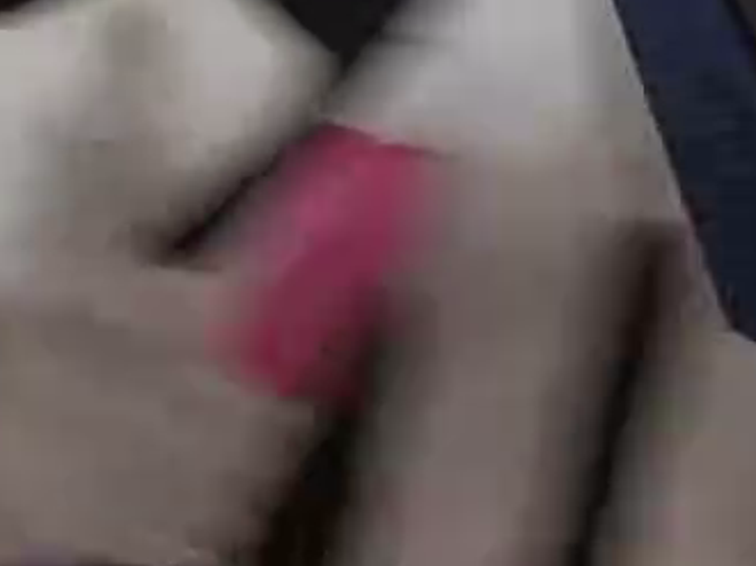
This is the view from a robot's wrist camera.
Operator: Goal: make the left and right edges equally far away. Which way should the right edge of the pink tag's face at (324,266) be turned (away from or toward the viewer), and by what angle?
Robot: turn it 8° away from the viewer
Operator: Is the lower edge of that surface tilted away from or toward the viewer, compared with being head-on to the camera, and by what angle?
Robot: 6° toward the viewer
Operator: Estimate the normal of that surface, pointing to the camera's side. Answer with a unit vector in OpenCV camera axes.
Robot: (-0.10, -0.08, -0.99)
